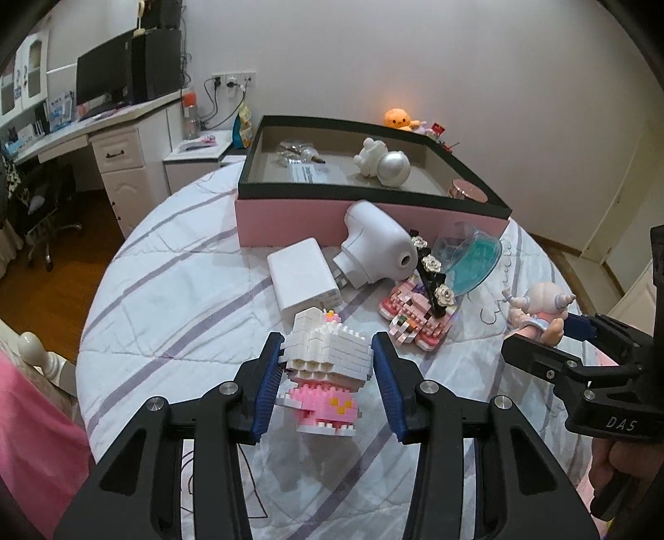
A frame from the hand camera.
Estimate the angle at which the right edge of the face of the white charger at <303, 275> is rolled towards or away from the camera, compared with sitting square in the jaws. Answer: 11° towards the camera
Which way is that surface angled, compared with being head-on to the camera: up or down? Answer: Up
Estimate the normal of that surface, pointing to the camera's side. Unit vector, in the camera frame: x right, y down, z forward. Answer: x=-0.16, y=-0.58, z=-0.80
